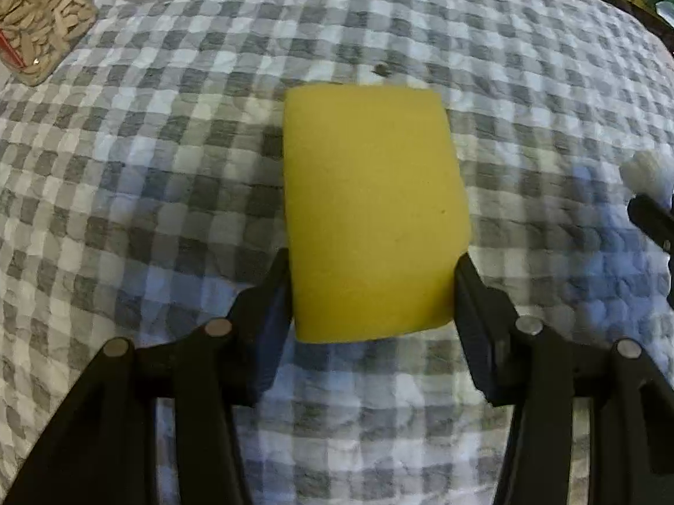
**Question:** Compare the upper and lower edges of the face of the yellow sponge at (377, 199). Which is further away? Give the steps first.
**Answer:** Normal (right, down, forward): x=0.11, y=-0.22, z=-0.97
Result: upper

